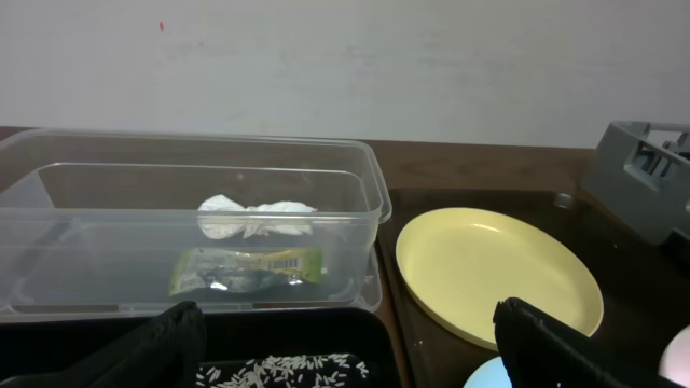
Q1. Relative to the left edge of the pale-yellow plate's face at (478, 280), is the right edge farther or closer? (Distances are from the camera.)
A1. farther

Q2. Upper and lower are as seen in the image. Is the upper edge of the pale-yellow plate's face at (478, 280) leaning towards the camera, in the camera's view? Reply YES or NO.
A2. NO

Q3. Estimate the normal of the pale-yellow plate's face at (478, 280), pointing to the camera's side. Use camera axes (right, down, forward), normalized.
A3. x=0.08, y=-0.83, z=-0.55

